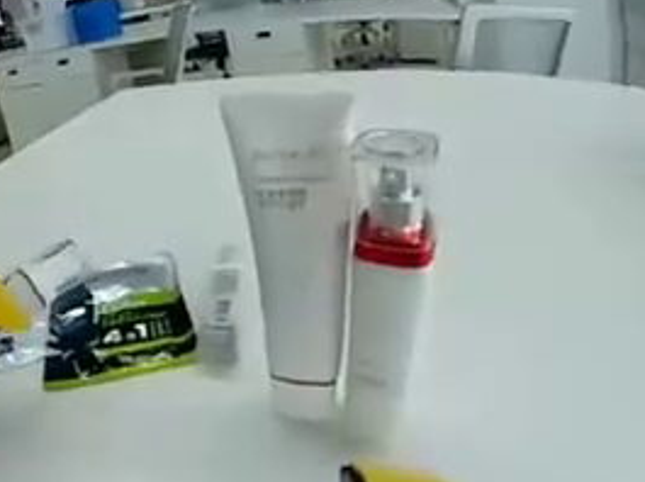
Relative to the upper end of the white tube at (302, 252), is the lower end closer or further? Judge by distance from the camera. Further.
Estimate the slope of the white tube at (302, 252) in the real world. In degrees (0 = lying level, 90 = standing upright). 86 degrees.
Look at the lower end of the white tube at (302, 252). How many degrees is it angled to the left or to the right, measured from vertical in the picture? 3 degrees to the right.
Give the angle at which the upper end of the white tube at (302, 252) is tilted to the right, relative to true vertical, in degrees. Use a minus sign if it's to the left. 0
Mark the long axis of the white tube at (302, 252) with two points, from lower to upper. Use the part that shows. (303, 420) and (285, 86)
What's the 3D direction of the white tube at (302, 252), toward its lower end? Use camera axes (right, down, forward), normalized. [0.04, 0.90, 0.43]
